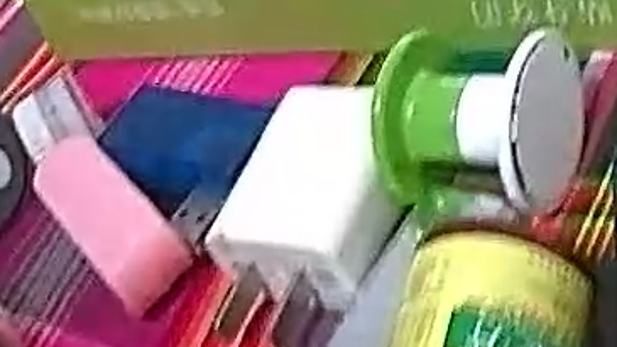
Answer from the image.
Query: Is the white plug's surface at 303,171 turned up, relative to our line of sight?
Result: Yes
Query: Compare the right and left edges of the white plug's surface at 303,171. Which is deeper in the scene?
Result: The left edge
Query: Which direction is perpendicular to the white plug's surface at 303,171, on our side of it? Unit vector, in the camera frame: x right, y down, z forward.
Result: x=-0.44, y=-0.65, z=-0.63
